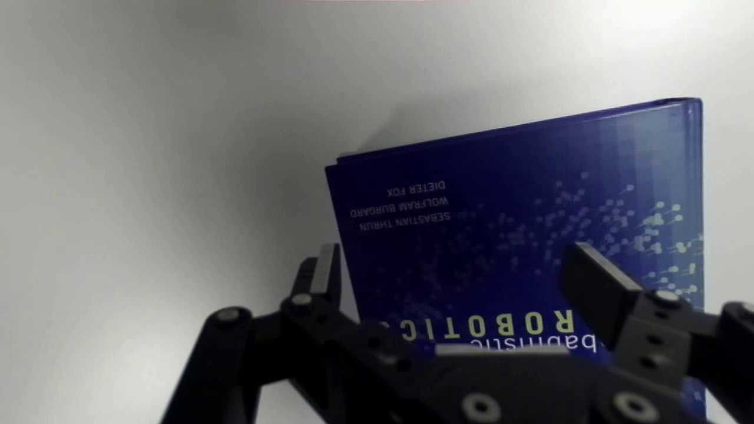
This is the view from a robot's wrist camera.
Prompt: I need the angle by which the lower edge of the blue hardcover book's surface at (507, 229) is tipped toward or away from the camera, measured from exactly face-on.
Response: Away by 17 degrees.

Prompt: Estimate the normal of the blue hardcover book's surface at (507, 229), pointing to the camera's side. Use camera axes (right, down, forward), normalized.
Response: x=-0.20, y=0.25, z=-0.95

